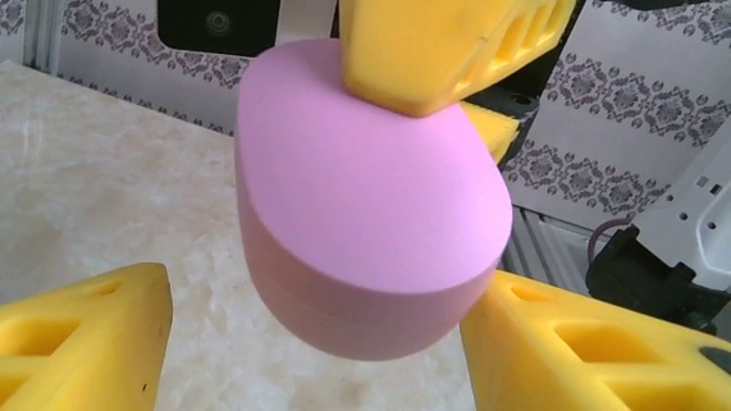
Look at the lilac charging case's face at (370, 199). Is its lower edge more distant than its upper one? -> Nope
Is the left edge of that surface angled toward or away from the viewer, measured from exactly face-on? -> Toward
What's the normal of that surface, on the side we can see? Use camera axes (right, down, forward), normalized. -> [0.21, -0.53, -0.82]
